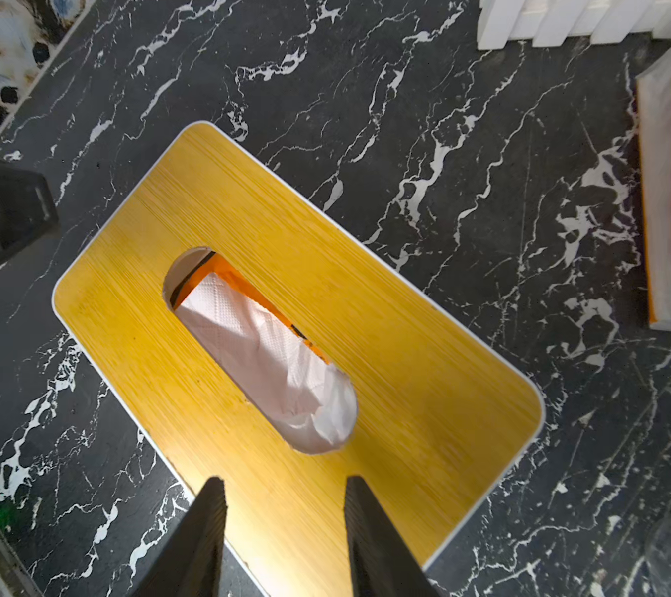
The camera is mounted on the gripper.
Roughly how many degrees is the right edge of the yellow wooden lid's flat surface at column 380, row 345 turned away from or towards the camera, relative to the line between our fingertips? 12° towards the camera.
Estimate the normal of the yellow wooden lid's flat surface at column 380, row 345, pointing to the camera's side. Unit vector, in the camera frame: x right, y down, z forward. x=-0.08, y=-0.21, z=-0.97
